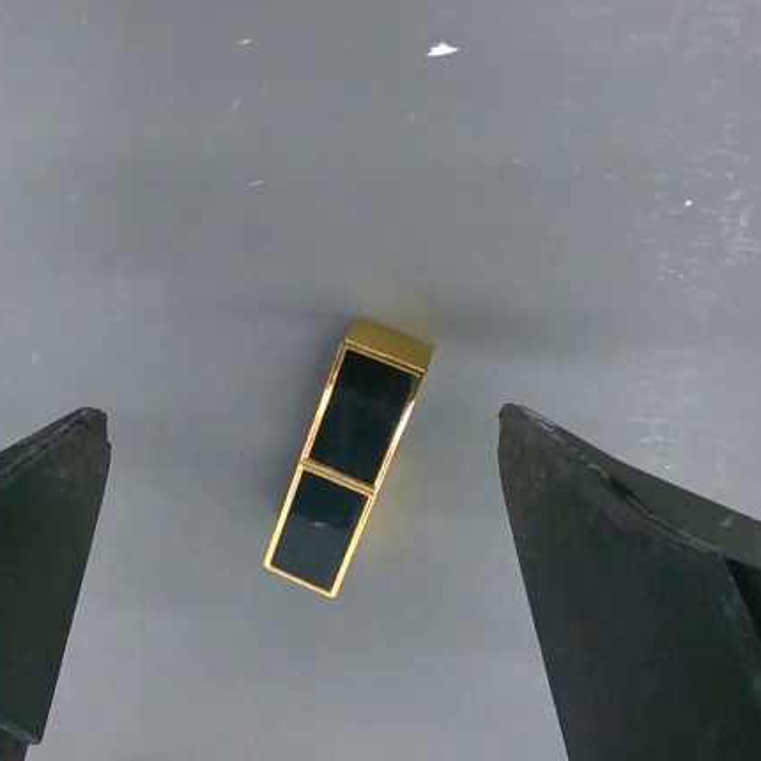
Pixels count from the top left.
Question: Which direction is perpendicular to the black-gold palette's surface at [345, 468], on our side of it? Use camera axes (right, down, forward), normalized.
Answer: x=-0.16, y=0.36, z=-0.92

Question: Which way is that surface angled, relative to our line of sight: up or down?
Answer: Down

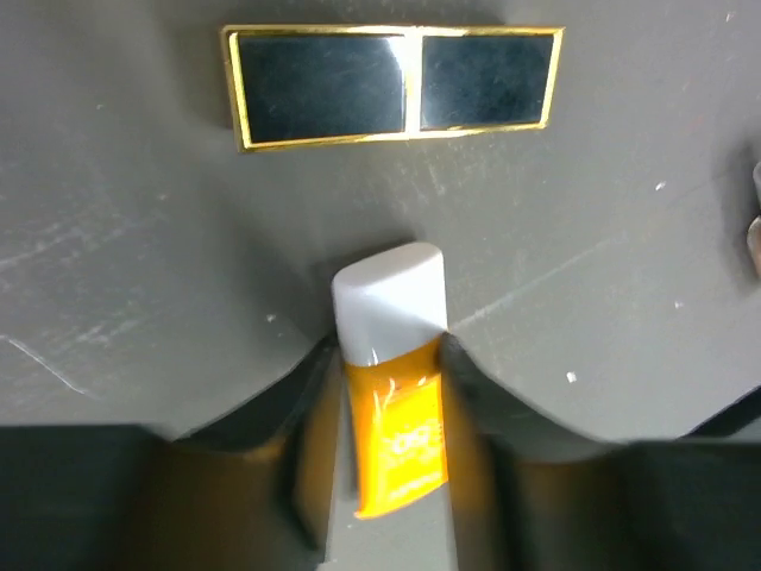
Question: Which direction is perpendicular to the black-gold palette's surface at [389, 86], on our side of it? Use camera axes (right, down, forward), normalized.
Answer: x=0.36, y=0.48, z=-0.80

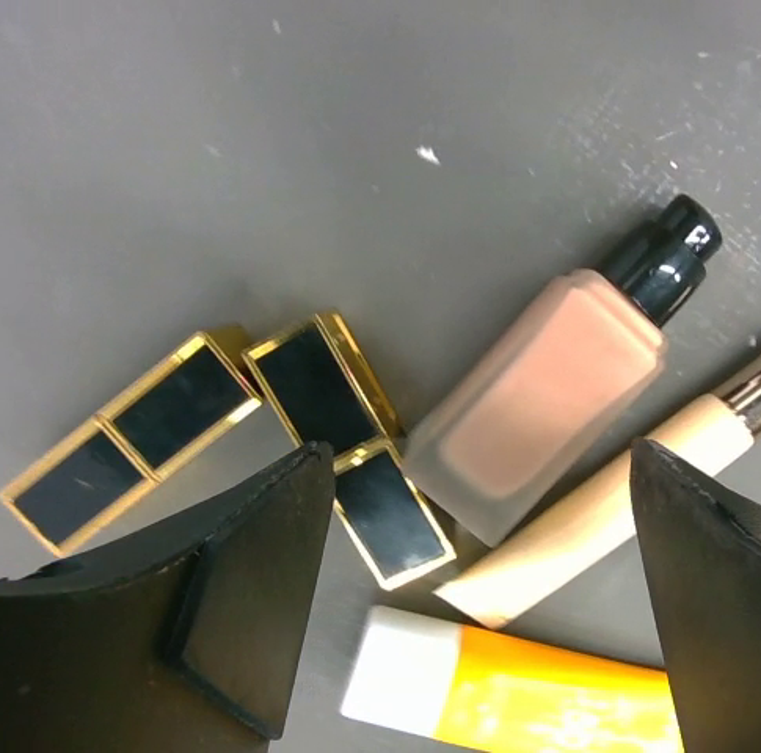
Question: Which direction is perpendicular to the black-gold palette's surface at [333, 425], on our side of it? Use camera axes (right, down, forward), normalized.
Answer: x=-0.13, y=0.18, z=-0.97

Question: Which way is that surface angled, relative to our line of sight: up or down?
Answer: Down

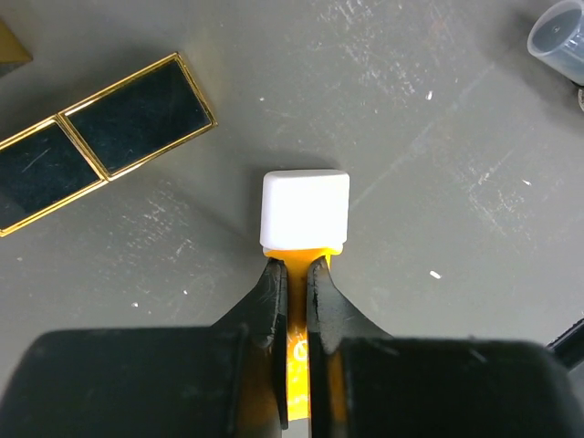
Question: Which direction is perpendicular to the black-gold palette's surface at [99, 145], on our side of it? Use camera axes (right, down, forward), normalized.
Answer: x=0.21, y=0.42, z=-0.88

